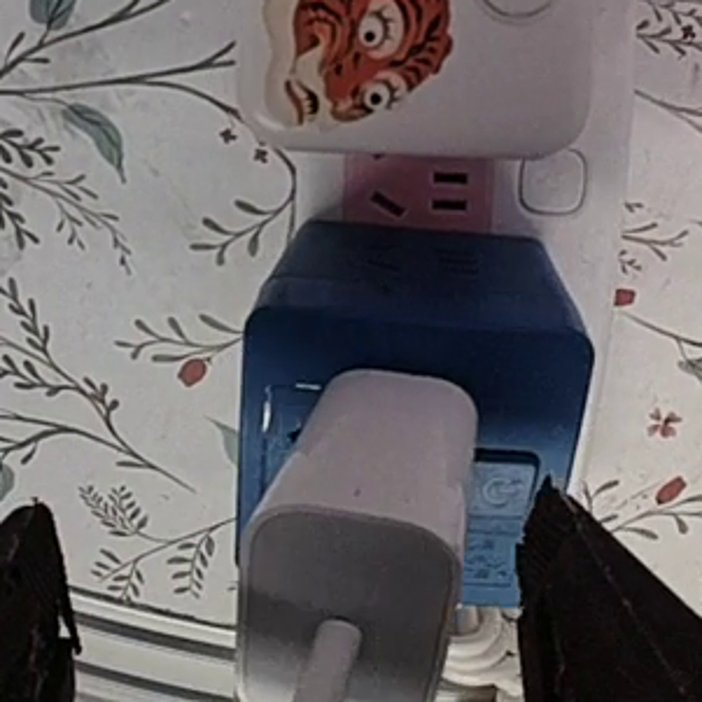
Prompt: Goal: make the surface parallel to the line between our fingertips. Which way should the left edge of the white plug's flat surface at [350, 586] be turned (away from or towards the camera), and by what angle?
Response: Turn it towards the camera by 12 degrees.

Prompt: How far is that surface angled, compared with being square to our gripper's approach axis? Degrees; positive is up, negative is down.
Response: 20

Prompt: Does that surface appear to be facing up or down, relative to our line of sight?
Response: Down.

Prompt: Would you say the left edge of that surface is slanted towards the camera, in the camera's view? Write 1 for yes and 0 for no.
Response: 0

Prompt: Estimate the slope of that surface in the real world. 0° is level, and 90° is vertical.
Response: 4 degrees.

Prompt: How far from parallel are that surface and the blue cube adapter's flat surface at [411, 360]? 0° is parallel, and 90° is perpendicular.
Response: 3 degrees.

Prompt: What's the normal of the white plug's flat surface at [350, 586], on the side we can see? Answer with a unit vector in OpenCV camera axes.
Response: (-0.14, 0.34, -0.93)

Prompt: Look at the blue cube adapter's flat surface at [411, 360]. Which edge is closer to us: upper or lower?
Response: Upper.

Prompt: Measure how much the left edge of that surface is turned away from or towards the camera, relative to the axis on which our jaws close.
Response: Away by 9 degrees.

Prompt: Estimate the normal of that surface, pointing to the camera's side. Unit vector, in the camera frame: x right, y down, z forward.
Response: (-0.08, 0.33, -0.94)

